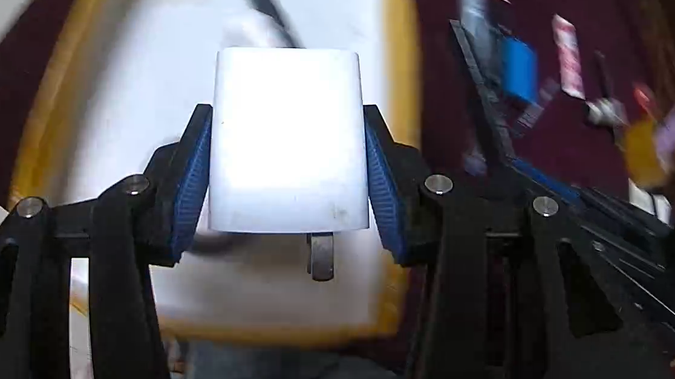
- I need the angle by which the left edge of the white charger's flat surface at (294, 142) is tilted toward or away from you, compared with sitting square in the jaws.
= 4° toward.
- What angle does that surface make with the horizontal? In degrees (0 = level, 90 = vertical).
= 15°.
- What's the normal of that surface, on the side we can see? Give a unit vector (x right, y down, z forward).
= [0.21, -0.05, -0.98]
